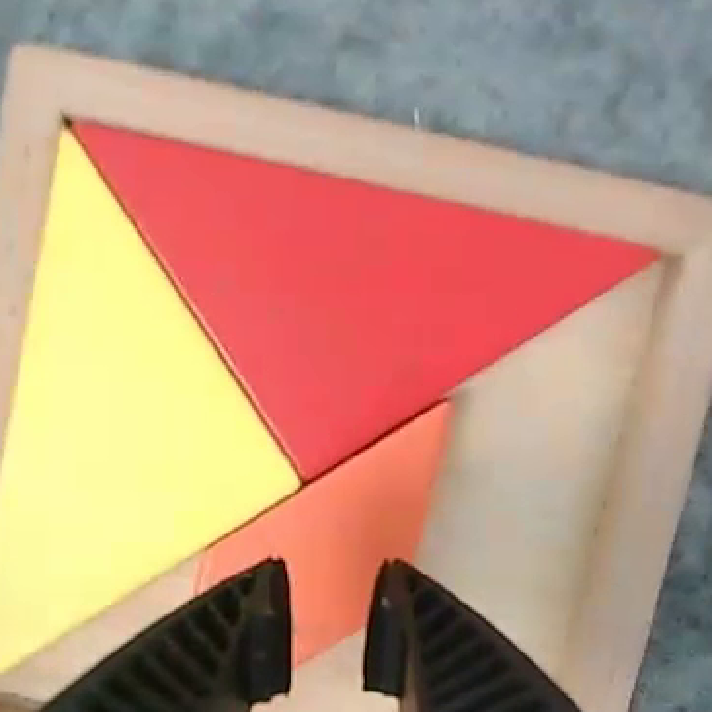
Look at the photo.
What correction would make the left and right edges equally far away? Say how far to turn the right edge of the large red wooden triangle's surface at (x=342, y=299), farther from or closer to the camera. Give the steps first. Normal (right, down, forward): [0.04, -0.02, -1.00]
Result: turn it 1° closer to the camera
